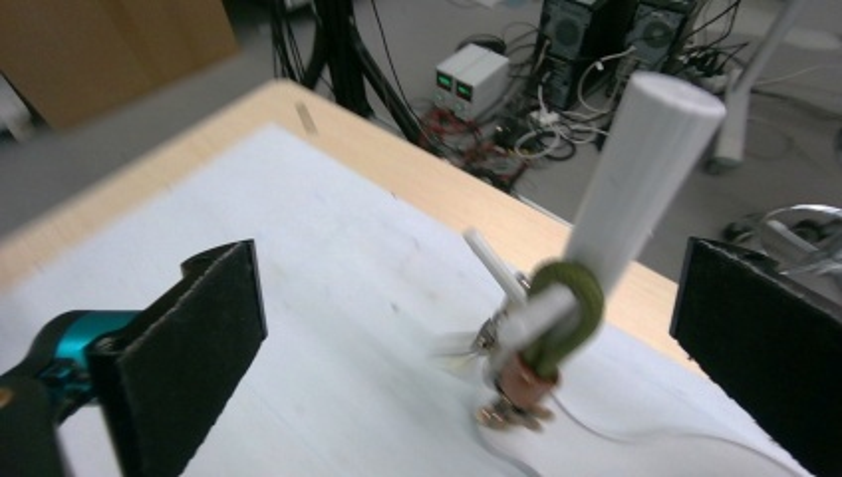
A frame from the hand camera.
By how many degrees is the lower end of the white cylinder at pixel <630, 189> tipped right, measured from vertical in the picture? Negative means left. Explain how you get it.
Ends: lower <584, 285>; upper <683, 80>
Result: -26

